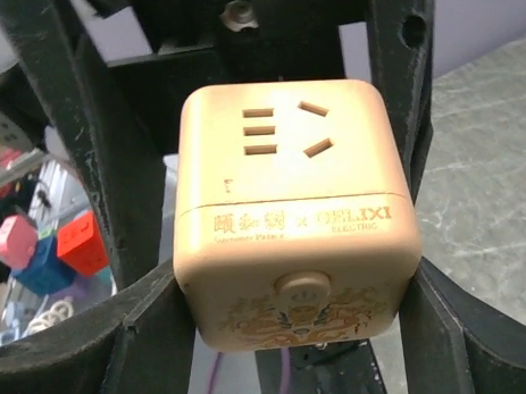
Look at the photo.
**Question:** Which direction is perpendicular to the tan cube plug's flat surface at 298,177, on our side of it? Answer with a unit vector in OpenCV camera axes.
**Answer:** (-0.05, -0.57, -0.82)

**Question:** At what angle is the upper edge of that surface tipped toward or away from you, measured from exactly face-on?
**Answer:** 37° away from me

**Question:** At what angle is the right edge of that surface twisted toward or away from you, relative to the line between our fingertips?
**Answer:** 4° away from me

